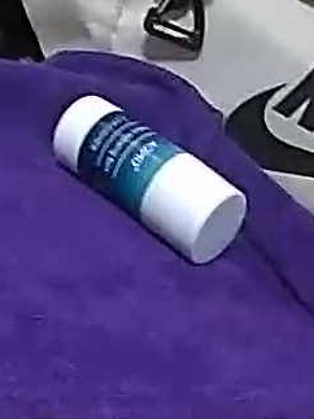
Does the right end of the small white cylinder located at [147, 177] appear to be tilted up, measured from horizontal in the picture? no
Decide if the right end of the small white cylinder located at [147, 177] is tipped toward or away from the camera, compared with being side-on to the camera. toward
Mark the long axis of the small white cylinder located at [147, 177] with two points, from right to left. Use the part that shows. [231, 241] and [59, 118]
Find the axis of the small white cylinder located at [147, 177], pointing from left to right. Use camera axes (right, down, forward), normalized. (0.74, 0.54, -0.40)
